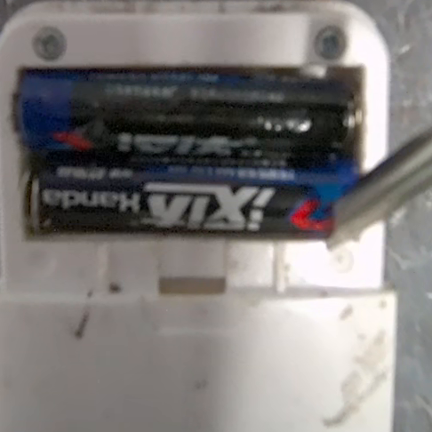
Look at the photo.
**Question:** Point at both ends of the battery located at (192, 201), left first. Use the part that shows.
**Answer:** (29, 196) and (357, 206)

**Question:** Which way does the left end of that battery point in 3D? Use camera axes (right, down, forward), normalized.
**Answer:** (-1.00, -0.03, -0.01)

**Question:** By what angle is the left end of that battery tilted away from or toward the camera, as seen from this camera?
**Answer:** 2 deg away

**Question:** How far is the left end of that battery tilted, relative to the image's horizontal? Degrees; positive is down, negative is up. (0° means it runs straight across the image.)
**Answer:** -2

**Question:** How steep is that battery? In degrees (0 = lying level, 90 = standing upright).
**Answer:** 13 deg

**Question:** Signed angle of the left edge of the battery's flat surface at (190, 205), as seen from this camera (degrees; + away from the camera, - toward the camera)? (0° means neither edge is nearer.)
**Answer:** 2

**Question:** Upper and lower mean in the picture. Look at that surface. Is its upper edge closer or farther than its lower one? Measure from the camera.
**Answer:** Closer

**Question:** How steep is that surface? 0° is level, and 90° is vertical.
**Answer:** 14 deg

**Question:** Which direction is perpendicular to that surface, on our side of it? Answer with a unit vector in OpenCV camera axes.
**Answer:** (0.00, 0.35, -0.94)

